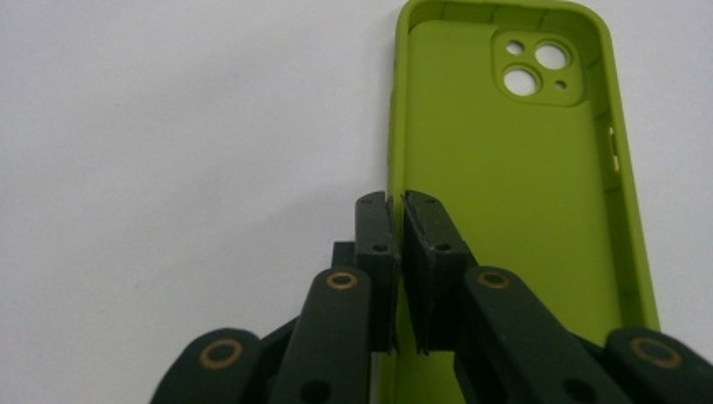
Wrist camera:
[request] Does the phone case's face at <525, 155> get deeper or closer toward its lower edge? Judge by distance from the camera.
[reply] Closer
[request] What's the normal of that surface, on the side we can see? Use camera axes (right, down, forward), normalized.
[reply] x=-0.02, y=-0.33, z=-0.95
